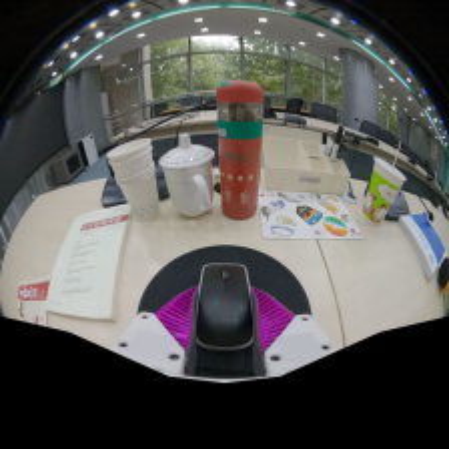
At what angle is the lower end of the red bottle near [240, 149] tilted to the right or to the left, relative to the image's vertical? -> 0 degrees
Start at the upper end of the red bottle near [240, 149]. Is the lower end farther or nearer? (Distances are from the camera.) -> farther
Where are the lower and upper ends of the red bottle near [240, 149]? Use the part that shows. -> [239, 219] and [239, 81]
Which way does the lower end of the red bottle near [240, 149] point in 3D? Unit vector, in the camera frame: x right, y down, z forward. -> [0.03, 0.76, 0.64]
